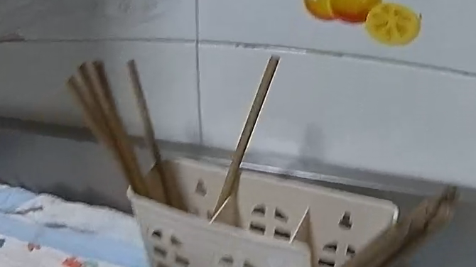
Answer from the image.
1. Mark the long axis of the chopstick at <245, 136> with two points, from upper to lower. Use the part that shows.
<275, 55> and <217, 216>
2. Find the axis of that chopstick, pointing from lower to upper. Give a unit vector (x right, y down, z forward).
[0.32, -0.92, -0.21]
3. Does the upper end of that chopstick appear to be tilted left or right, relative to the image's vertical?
right
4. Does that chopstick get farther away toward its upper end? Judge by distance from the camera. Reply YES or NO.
NO
